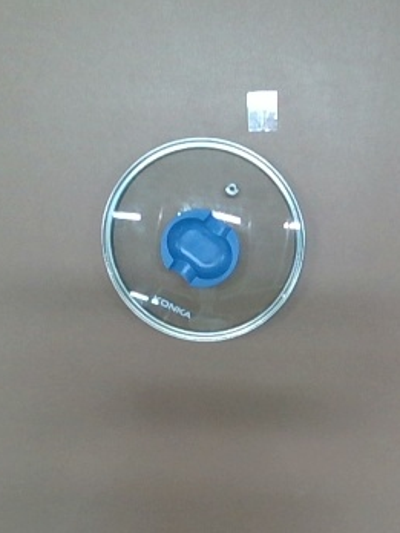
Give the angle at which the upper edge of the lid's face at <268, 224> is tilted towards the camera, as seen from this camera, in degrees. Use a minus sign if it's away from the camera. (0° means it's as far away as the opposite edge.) 3
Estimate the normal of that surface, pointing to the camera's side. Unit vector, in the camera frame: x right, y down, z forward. [-0.06, 0.13, -0.99]
